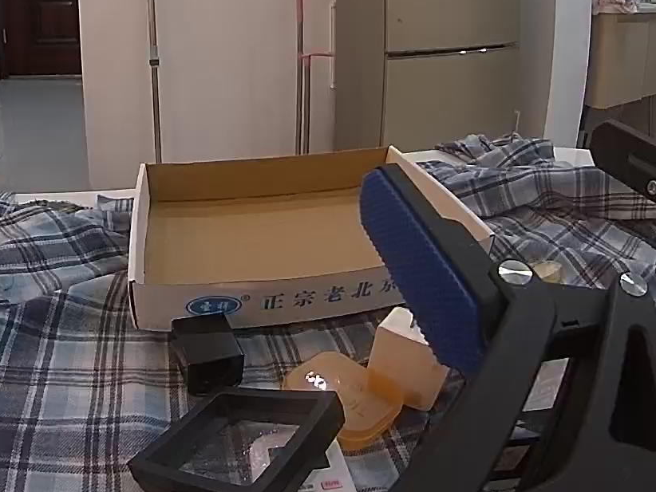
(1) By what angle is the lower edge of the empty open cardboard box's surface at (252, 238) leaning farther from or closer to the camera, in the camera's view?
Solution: closer by 56°
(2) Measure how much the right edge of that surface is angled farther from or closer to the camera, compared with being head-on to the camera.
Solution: farther by 4°
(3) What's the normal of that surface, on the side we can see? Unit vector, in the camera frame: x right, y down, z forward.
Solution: [0.10, -0.82, -0.56]
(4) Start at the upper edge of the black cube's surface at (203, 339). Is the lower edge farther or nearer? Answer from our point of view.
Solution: nearer
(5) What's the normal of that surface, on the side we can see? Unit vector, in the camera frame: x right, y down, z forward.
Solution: [0.04, -0.84, -0.54]
